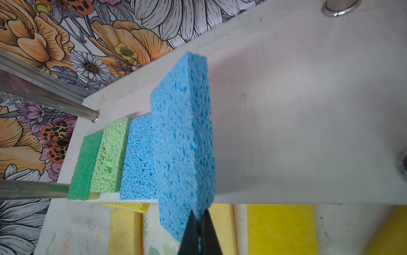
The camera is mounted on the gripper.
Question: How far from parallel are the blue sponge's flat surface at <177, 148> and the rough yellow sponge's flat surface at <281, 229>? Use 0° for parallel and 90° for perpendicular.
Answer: 25 degrees

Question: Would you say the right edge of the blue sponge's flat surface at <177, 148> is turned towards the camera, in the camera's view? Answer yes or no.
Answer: Yes

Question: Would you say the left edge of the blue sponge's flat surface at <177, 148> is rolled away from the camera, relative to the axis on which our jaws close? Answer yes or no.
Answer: Yes

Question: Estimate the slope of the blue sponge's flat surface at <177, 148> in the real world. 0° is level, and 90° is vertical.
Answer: 26 degrees

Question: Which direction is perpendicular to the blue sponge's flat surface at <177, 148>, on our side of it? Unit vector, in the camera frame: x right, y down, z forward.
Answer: [-0.72, -0.02, -0.69]

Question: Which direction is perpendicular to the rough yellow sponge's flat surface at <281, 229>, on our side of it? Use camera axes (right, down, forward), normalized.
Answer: [-0.45, -0.34, -0.83]

